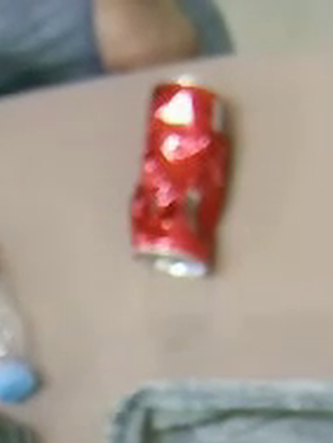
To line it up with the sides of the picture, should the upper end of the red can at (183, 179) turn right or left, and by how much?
Turn it left by 8 degrees.

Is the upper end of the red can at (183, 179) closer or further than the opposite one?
Further.

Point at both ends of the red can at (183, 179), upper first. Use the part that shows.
(195, 85) and (167, 273)

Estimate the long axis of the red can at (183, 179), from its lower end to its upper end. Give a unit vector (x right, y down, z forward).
x=0.20, y=-0.96, z=0.21

